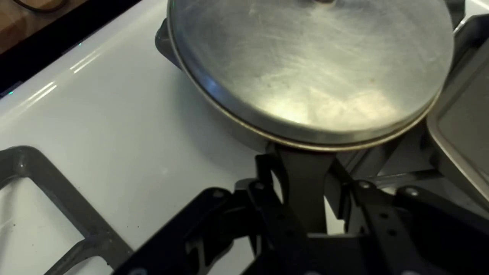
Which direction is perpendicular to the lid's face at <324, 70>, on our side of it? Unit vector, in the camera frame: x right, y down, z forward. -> x=0.07, y=-0.28, z=-0.96
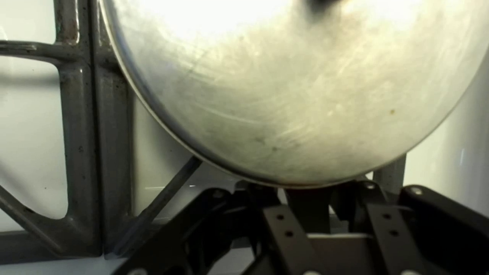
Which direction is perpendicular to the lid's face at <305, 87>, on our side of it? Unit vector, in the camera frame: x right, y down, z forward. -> x=0.16, y=0.18, z=-0.97
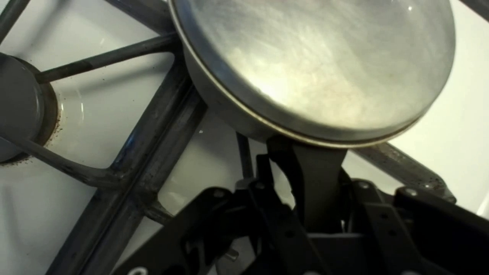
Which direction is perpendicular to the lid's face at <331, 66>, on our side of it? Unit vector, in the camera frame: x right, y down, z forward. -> x=0.20, y=-0.05, z=-0.98
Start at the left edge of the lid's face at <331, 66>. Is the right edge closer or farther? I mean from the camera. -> Farther.
